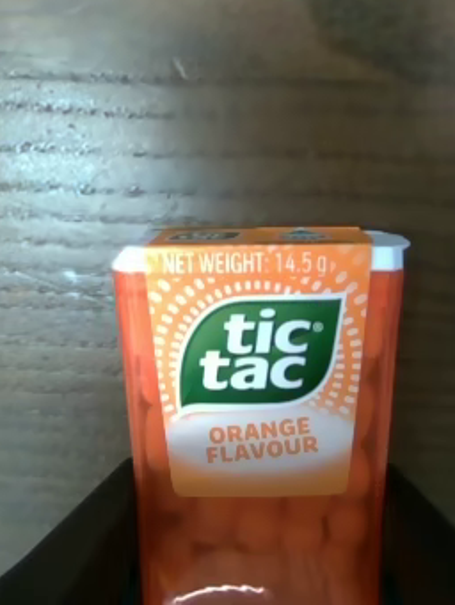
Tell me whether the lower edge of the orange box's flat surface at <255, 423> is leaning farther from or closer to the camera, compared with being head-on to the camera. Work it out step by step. Normal (right, down, forward): x=-0.03, y=0.19, z=-0.98
Result: farther
